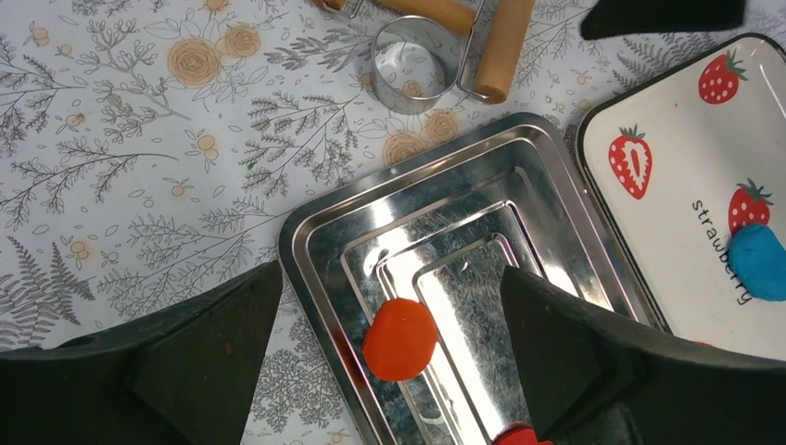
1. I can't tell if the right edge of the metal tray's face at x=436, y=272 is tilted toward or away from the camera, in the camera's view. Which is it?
away
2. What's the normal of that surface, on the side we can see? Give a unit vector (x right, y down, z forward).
[0.17, -0.11, -0.98]
